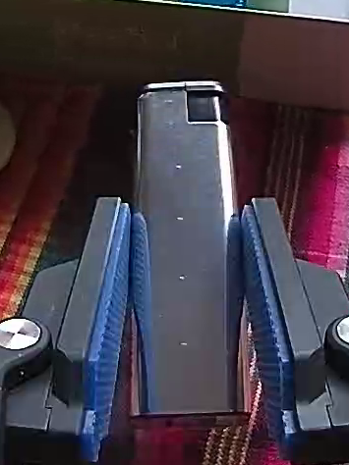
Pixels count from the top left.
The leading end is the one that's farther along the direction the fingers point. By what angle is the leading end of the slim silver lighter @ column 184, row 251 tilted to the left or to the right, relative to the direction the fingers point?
1 degree to the left
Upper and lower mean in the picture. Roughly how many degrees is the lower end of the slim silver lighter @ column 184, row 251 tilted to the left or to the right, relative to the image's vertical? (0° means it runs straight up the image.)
1 degree to the right
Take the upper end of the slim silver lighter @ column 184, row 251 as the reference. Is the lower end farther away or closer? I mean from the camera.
Closer
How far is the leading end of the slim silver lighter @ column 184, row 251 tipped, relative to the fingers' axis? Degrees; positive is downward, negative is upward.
-36
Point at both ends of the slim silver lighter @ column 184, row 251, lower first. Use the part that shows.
column 186, row 418 and column 181, row 81
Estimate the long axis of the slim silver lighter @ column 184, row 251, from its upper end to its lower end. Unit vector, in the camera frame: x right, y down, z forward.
(0.01, 0.92, -0.39)
